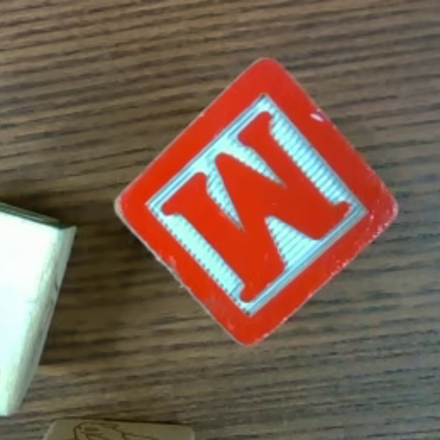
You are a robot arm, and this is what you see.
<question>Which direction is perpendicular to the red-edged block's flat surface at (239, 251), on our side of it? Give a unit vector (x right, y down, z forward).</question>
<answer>[0.18, 0.00, -0.98]</answer>
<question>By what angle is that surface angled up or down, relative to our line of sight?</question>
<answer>down by 3°</answer>
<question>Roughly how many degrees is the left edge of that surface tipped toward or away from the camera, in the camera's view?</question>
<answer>toward by 12°</answer>
